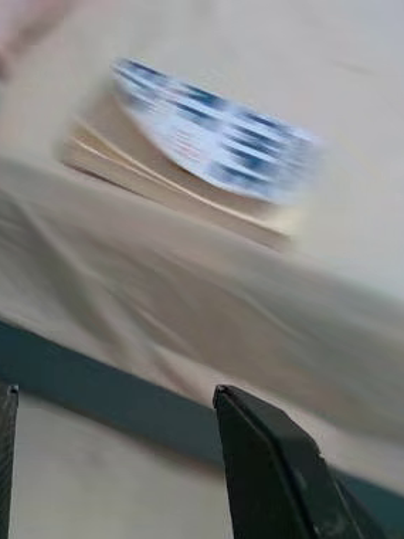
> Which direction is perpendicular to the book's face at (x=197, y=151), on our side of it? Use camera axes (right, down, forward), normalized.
(0.21, -0.59, -0.78)
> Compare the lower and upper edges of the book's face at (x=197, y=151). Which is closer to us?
lower
